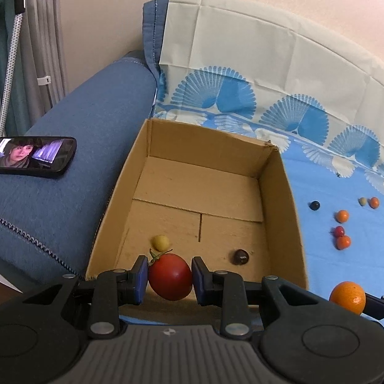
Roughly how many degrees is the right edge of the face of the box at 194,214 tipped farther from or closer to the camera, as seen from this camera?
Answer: Farther by 13 degrees
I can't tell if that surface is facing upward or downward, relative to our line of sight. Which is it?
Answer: Up
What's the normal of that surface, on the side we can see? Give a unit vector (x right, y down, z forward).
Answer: [0.18, -0.64, -0.74]
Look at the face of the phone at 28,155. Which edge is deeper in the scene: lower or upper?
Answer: Upper
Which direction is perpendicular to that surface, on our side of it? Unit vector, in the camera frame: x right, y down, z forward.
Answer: [0.23, -0.64, -0.74]
